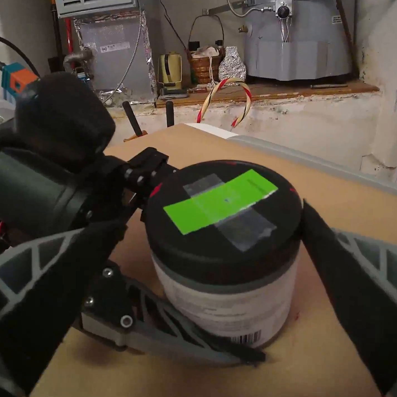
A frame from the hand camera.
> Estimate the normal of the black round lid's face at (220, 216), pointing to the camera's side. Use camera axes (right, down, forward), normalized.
x=-0.12, y=-0.72, z=-0.68
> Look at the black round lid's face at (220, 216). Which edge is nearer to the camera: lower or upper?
the lower edge
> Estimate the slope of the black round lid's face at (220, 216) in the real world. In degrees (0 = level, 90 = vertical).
8 degrees
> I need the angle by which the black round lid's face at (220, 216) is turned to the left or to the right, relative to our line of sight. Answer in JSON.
{"direction": "left", "degrees": 5}
